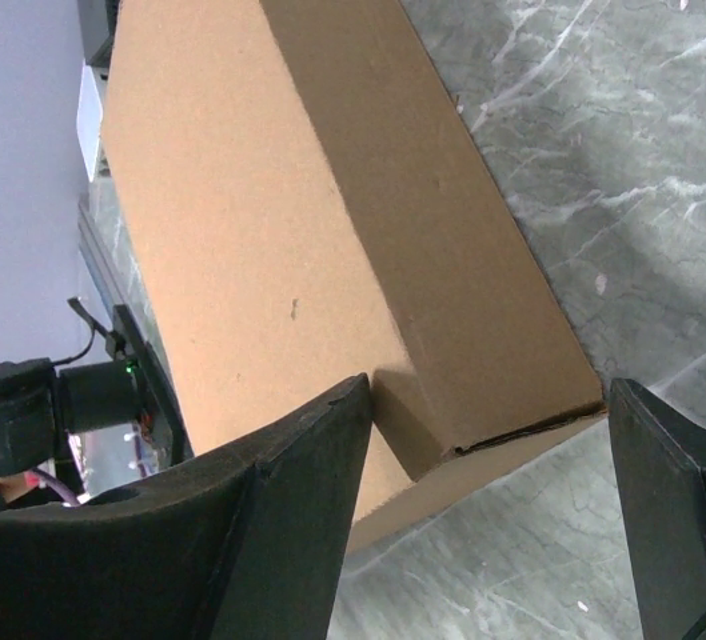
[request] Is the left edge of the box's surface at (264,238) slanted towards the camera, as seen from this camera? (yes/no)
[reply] no
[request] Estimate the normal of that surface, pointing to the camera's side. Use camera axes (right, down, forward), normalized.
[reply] (-0.85, 0.12, -0.50)
